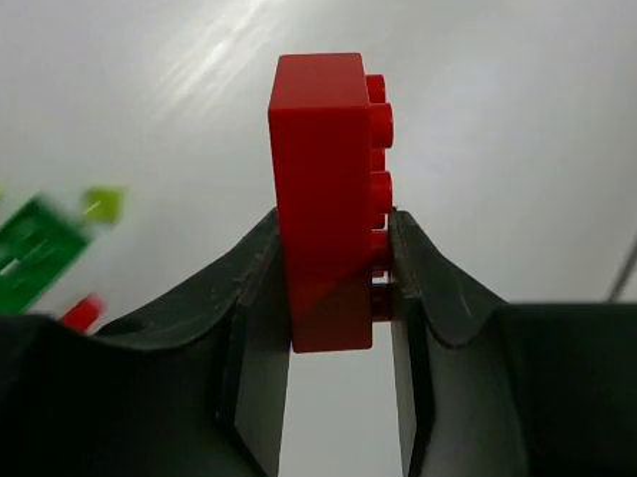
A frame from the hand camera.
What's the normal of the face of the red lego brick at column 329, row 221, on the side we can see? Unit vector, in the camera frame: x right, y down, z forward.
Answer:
[0.01, 0.60, -0.80]
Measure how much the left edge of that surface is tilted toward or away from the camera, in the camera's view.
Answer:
2 degrees toward the camera.
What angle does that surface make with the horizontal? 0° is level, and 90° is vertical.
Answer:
36 degrees.
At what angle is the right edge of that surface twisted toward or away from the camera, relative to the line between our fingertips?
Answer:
4 degrees away from the camera.
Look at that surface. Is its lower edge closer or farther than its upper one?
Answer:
Farther.
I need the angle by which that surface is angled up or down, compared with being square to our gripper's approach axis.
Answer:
21 degrees up.
